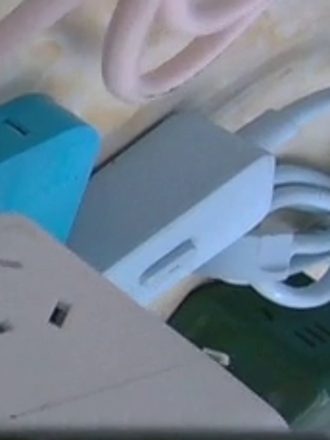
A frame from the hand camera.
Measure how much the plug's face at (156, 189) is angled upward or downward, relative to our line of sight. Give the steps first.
Normal (right, down, forward): [-0.03, -0.47, -0.88]
Result: Up by 30 degrees.

